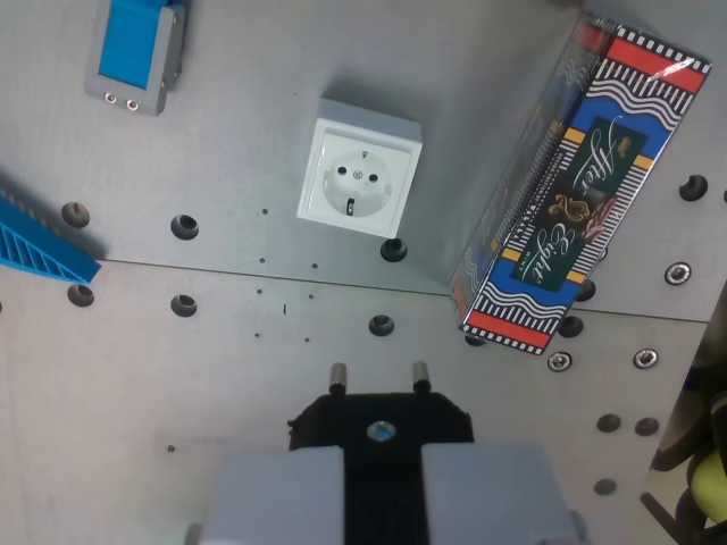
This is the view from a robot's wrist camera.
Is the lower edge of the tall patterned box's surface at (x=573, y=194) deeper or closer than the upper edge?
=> Deeper
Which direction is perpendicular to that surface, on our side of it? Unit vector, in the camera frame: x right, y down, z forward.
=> x=0.01, y=0.43, z=-0.90
